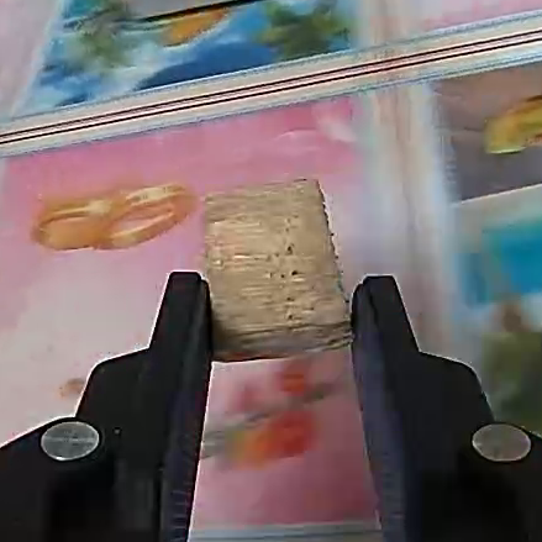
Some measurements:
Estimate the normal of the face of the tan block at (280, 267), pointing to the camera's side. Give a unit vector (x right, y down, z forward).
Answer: [-0.09, -0.55, -0.83]
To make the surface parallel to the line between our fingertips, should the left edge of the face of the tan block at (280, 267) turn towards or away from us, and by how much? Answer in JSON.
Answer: {"turn": "towards", "degrees": 5}
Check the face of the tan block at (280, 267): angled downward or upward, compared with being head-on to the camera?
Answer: up
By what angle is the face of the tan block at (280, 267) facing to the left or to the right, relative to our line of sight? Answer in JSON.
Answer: {"direction": "left", "degrees": 6}
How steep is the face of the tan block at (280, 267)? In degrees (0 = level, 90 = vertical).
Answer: 11°
